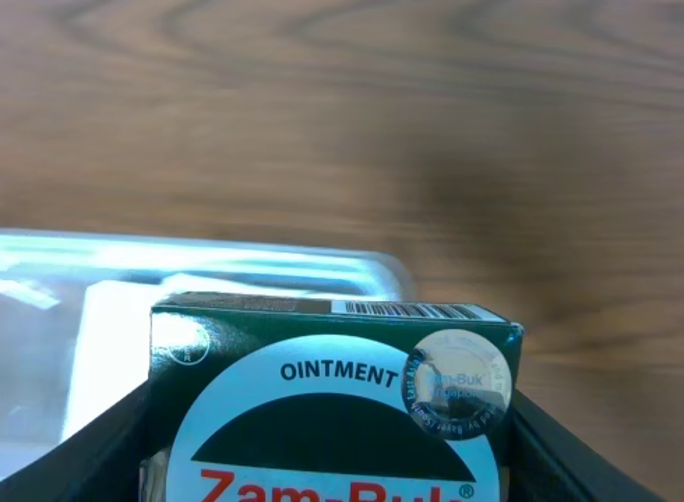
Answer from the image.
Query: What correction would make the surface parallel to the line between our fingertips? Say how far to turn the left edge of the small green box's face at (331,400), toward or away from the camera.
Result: turn it toward the camera by 1 deg
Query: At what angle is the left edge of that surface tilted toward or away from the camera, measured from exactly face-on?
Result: away by 1 deg
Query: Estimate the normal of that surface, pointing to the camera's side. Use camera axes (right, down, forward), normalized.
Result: [0.01, 0.05, -1.00]
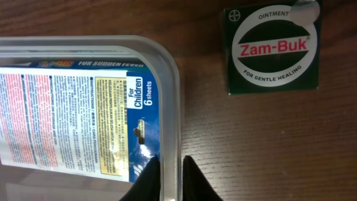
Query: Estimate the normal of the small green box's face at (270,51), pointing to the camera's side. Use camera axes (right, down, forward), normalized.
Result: [-0.14, 0.20, -0.97]
